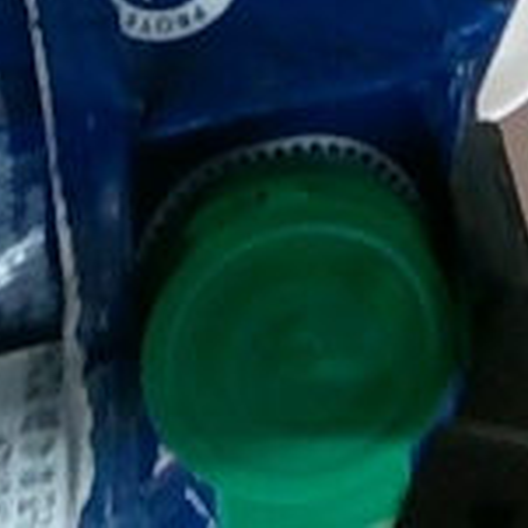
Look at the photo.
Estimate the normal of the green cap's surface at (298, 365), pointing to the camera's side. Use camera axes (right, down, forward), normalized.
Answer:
[0.02, 0.46, -0.89]
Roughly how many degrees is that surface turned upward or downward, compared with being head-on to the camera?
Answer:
Downward by 31°.
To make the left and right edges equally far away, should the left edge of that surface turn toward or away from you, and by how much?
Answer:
Turn it away from me by 3°.
